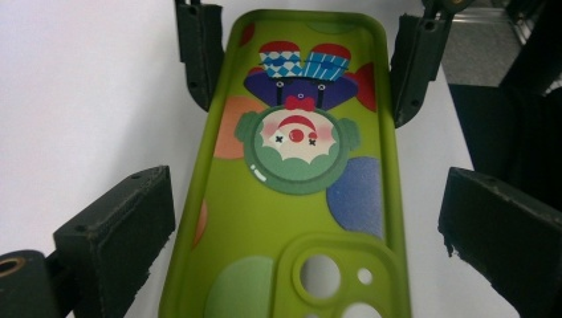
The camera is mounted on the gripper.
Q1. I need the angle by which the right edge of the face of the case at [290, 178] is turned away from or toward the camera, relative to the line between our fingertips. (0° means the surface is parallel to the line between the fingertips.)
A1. 1° toward

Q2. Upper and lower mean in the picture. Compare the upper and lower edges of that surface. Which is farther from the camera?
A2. Upper

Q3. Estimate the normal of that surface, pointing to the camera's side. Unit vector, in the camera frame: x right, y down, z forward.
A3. [-0.02, -0.43, -0.90]

